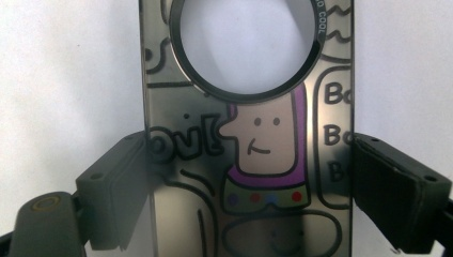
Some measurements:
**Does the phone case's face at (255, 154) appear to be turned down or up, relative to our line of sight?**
down

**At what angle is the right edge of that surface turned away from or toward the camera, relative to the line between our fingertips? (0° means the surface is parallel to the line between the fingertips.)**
toward the camera by 3°

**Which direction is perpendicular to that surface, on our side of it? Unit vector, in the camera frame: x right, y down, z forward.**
[-0.04, 0.10, -0.99]

